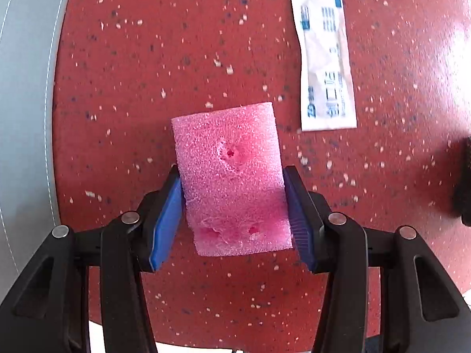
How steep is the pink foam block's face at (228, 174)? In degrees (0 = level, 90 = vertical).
6 deg
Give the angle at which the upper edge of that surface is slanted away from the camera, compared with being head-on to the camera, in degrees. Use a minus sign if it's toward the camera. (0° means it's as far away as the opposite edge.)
-10
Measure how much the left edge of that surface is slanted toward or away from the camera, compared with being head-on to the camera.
5 deg away from the camera
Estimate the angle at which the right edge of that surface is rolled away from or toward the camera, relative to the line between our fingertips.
4 deg toward the camera
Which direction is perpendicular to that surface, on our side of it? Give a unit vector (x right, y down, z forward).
[-0.06, 0.18, -0.98]
